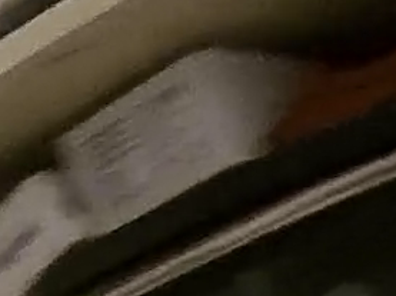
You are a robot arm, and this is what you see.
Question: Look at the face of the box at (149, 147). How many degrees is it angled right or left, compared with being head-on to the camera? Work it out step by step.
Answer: Normal (right, down, forward): (-0.54, -0.06, -0.84)
Result: left by 35°

